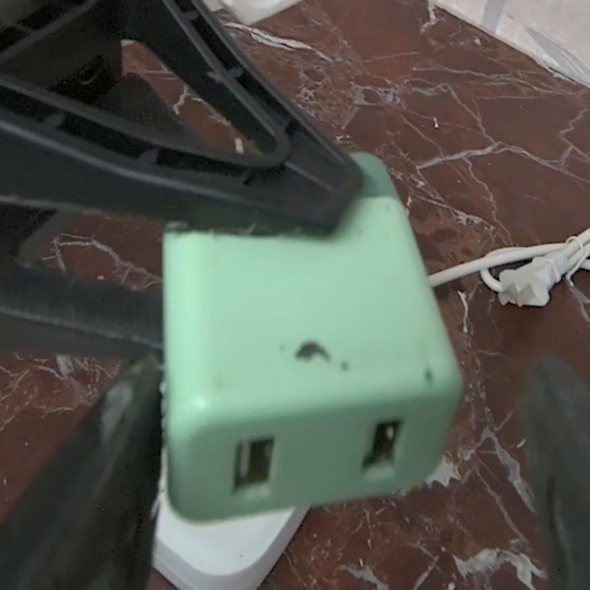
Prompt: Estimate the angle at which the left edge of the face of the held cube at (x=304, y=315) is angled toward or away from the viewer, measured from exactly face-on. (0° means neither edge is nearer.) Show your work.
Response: Normal (right, down, forward): x=0.10, y=-0.56, z=-0.82
Result: toward the viewer by 8°

